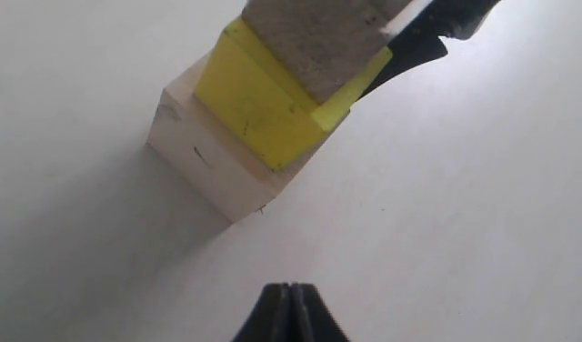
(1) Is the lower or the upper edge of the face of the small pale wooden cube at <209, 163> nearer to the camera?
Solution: upper
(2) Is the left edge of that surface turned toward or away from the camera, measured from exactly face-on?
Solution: away
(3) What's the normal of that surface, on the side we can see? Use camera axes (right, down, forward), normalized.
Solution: x=-0.61, y=0.61, z=-0.50
